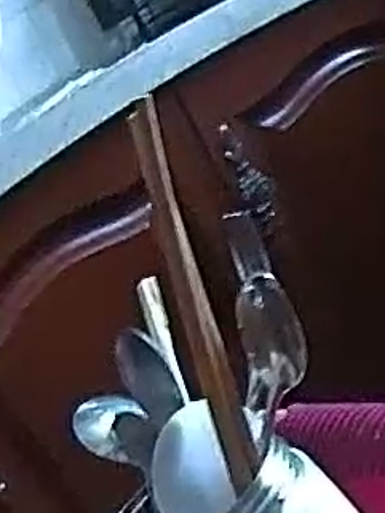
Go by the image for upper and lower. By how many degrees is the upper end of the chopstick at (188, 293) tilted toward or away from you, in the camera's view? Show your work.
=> Ends: upper (137, 97); lower (251, 487)
Axis, lower to upper (right, down, forward): (-0.31, -0.95, -0.09)
Result: 8 degrees toward me
